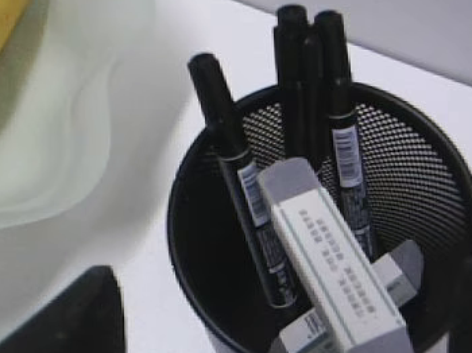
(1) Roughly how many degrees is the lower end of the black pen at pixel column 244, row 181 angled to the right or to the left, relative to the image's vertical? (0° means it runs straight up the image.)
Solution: to the right by 19 degrees
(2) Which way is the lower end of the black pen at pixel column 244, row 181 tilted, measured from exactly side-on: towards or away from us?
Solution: away from us
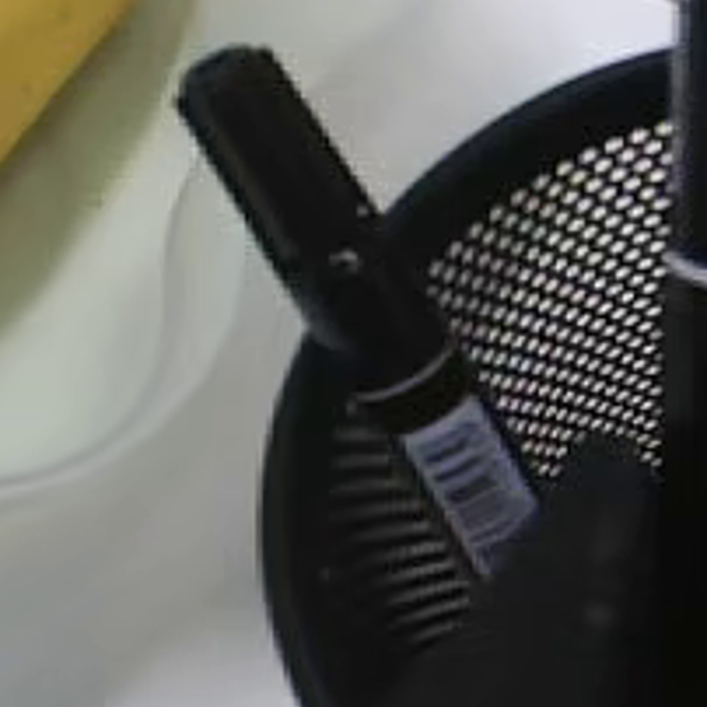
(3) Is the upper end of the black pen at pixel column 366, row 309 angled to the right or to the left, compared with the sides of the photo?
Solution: to the left
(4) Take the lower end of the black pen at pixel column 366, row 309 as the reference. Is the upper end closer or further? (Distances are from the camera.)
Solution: closer
